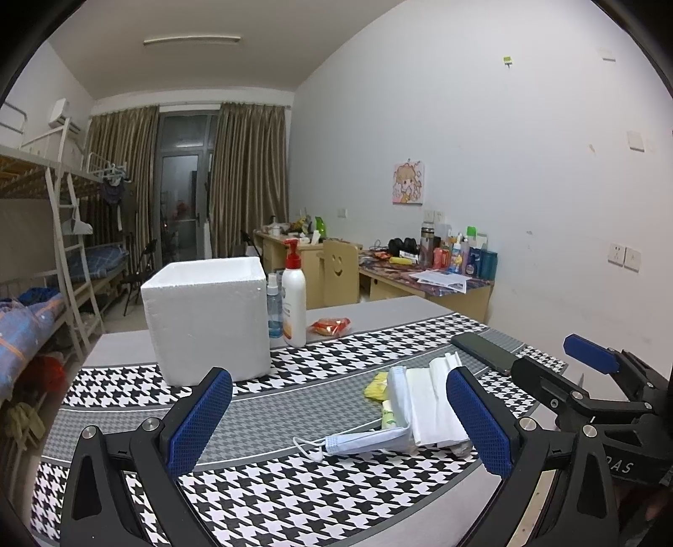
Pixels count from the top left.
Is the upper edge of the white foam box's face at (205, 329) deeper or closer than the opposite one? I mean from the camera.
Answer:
closer
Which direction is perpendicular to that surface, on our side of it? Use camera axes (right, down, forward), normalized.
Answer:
x=0.36, y=0.26, z=-0.90
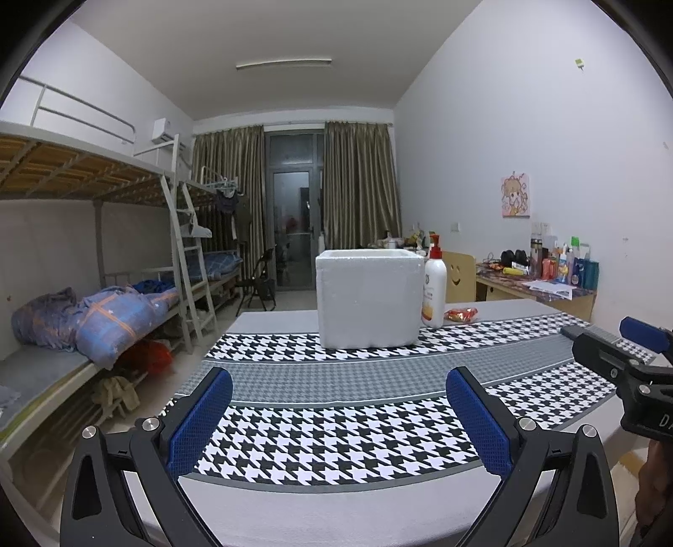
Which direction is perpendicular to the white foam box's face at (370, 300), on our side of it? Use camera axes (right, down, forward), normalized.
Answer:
x=-0.05, y=0.20, z=-0.98
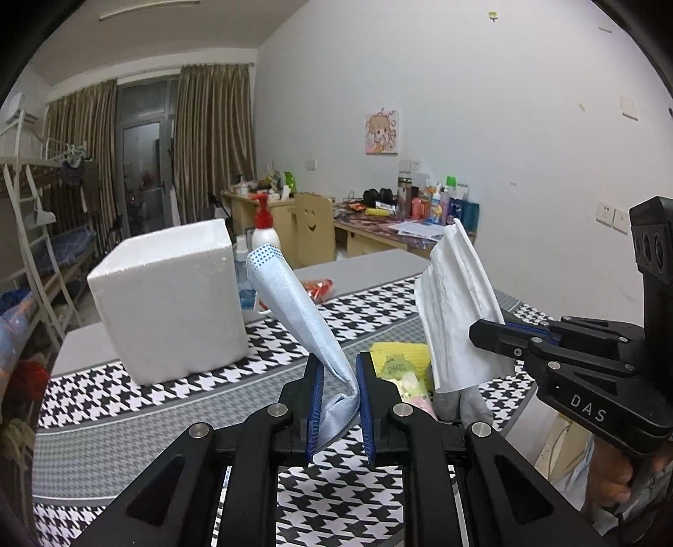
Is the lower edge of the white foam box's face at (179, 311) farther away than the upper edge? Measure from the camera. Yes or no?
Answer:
yes
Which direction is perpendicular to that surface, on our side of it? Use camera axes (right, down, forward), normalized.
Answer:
x=0.46, y=0.39, z=-0.80
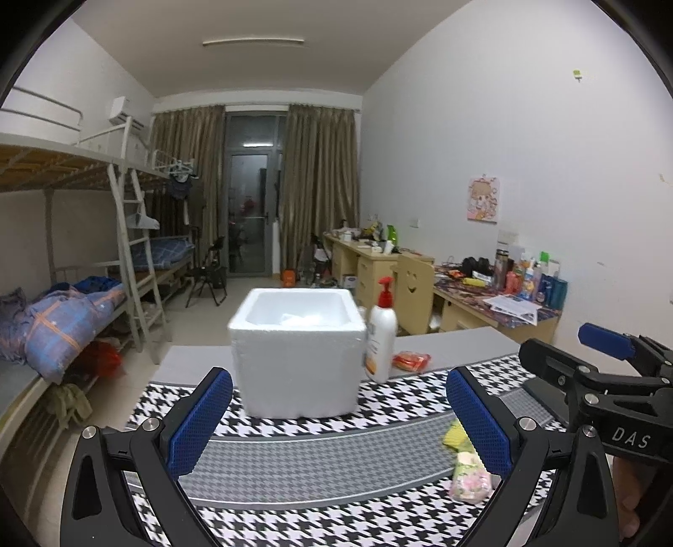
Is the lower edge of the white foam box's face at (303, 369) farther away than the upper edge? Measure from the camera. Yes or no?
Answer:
yes
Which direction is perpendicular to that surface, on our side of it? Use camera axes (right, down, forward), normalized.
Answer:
x=0.10, y=0.27, z=-0.96
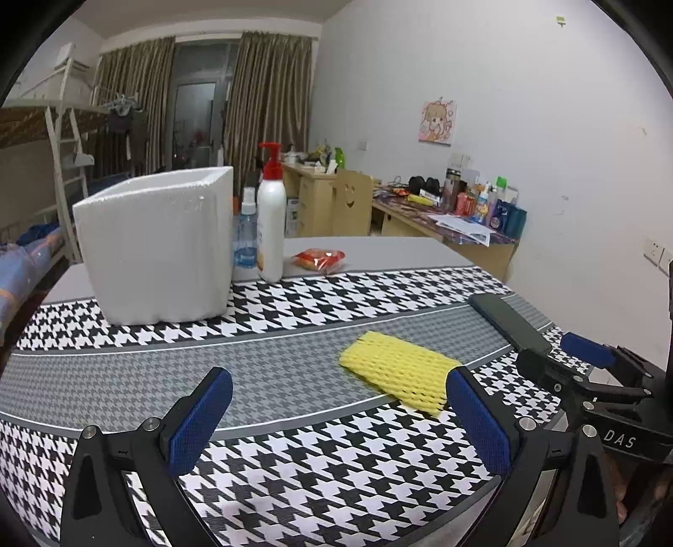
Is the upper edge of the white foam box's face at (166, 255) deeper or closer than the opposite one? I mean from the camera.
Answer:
closer
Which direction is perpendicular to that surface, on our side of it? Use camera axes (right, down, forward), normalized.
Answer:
x=0.27, y=0.51, z=-0.81
